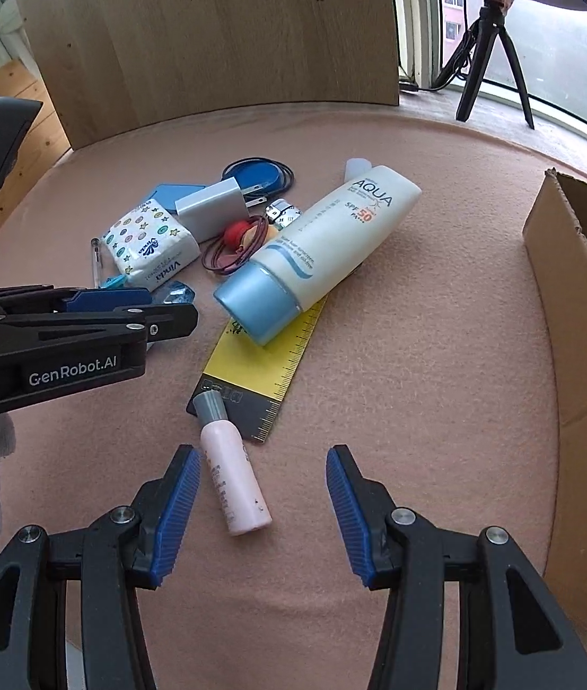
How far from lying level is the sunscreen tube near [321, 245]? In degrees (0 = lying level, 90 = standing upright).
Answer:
6°
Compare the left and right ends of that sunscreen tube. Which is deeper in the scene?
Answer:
right
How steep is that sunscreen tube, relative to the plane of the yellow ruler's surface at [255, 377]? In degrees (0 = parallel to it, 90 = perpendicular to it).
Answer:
6°
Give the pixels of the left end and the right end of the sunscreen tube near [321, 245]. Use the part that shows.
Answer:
[237, 322] and [406, 173]
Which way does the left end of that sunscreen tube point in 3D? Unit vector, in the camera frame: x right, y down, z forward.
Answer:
[-0.72, 0.69, -0.12]
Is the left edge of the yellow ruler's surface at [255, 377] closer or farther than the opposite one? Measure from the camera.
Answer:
farther
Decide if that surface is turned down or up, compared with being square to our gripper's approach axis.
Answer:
up
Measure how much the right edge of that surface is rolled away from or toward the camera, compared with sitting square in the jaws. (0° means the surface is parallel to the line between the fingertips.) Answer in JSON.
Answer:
{"direction": "toward", "degrees": 13}
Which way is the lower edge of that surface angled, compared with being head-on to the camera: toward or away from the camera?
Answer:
toward
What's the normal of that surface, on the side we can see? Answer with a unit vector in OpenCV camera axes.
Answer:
[-0.14, -0.46, -0.88]
